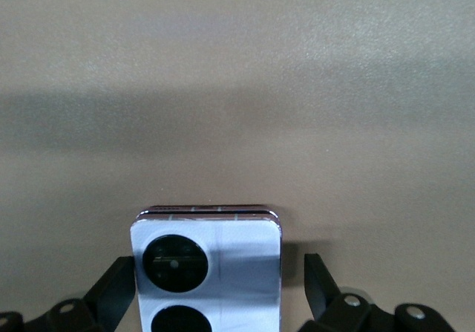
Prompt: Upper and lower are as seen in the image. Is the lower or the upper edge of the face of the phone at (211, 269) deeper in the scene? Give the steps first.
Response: Normal (right, down, forward): [-0.03, 0.24, -0.97]
Result: Lower.

